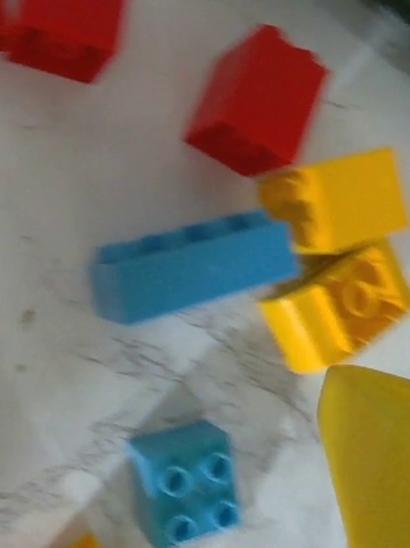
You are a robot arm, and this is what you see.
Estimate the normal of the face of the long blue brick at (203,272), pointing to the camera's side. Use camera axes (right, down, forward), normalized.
x=0.46, y=0.01, z=-0.89
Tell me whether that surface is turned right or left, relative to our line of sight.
right
